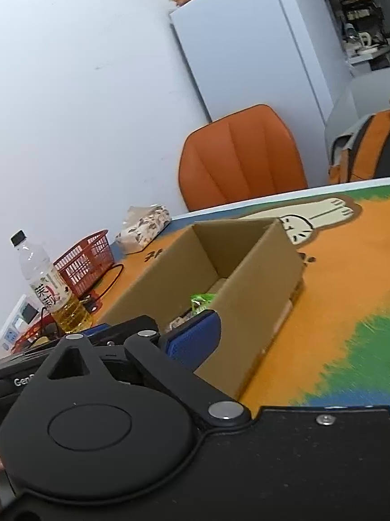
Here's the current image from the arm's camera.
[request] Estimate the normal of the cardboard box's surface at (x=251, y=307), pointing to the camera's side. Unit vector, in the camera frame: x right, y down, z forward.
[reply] [0.61, -0.05, -0.79]
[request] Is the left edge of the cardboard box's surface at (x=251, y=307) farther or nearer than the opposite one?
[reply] Nearer.
